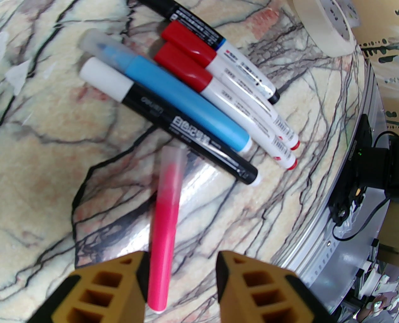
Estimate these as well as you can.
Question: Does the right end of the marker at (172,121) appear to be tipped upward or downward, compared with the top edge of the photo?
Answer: Down.

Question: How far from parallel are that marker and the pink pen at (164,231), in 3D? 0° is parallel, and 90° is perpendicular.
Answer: 67°.

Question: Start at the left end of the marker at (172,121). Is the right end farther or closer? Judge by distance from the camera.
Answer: Farther.

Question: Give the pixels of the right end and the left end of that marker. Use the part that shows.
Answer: (260,181) and (83,65)

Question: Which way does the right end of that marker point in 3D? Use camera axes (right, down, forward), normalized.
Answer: [0.77, 0.49, 0.40]

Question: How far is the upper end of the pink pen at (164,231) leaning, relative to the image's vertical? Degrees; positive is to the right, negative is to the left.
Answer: 7

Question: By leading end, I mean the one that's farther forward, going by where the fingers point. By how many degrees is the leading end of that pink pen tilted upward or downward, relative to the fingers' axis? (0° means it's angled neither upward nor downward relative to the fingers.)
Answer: 63° up.

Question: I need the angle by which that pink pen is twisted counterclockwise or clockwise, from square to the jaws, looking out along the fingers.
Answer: 9° CW.

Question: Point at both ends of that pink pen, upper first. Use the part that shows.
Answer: (175,146) and (154,313)

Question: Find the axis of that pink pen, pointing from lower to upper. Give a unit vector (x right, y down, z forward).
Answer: [0.14, -0.99, -0.01]

